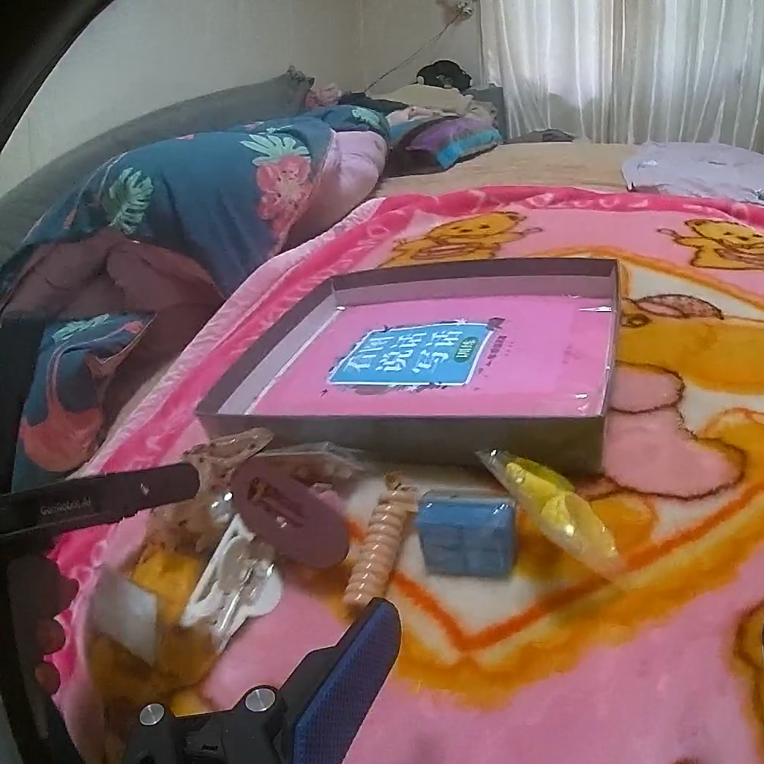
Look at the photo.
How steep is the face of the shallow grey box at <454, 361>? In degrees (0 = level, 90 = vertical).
1 degree
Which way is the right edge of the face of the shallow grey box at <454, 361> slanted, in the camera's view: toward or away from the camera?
toward
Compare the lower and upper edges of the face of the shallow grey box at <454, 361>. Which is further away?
the upper edge
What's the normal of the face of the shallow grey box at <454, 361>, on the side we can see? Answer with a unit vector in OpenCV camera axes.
x=-0.30, y=-0.80, z=-0.51
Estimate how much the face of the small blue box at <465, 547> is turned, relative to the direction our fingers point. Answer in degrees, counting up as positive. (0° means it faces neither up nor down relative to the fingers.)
-15
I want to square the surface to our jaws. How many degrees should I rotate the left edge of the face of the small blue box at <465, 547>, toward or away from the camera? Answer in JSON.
{"turn": "toward", "degrees": 1}
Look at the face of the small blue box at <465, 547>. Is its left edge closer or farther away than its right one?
farther away
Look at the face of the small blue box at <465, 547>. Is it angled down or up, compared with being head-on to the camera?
down
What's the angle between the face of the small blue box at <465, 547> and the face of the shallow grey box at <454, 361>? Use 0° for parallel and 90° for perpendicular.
71 degrees
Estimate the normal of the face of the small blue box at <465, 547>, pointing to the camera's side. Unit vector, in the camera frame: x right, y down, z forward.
x=-0.40, y=0.30, z=-0.86
